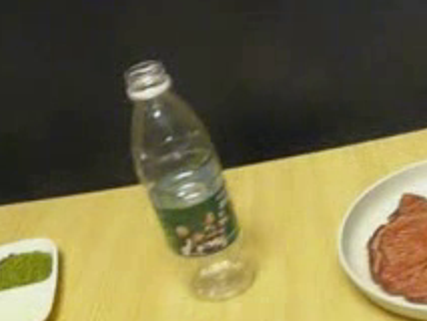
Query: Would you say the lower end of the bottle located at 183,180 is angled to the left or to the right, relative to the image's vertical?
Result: right
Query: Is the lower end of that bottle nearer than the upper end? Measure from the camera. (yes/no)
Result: no
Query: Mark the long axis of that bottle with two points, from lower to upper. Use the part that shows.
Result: 231,296 and 136,64
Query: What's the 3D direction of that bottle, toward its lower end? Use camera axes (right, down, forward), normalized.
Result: x=0.30, y=0.88, z=0.36
